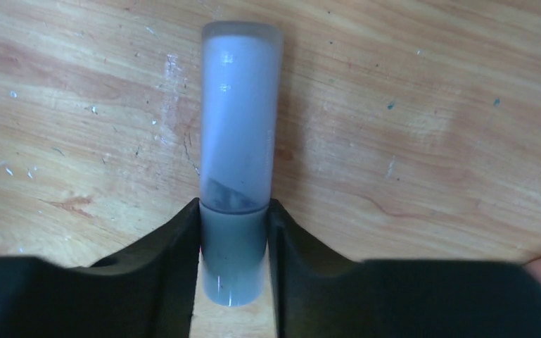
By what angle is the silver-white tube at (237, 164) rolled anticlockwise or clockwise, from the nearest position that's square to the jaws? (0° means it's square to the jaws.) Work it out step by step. Ends: upper (238, 21); lower (236, 305)
Axis, lower to upper (right, down, forward): [0.04, -0.96, -0.26]
Fingers: [-0.04, -0.77, 0.64]
Result: clockwise by 1 deg
